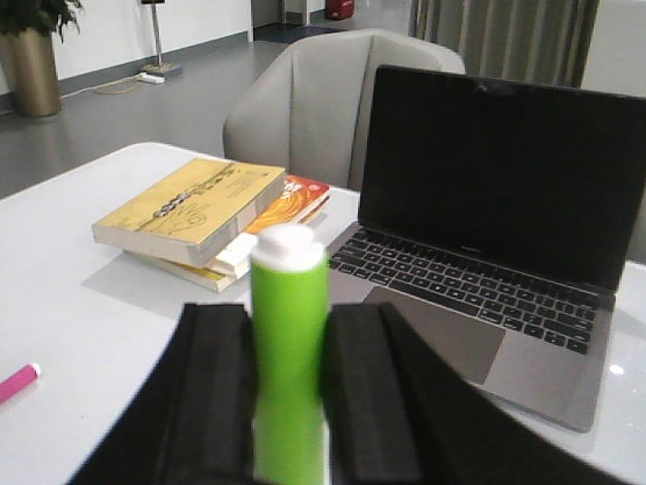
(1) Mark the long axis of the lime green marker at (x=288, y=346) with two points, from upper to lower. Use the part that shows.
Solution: (x=289, y=225) and (x=288, y=484)
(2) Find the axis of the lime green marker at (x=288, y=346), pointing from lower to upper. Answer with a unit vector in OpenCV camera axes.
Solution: x=0.02, y=-0.93, z=-0.36
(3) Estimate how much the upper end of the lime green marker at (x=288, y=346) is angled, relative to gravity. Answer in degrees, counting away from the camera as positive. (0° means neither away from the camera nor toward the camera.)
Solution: 10
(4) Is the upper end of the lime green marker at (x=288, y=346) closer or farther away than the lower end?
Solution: Closer
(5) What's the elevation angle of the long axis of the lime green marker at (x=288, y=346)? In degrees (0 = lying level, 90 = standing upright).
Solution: 80°
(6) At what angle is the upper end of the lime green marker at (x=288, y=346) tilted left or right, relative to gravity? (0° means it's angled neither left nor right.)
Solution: 1° right
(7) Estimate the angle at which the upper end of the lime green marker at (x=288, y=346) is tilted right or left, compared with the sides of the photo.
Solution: 0°
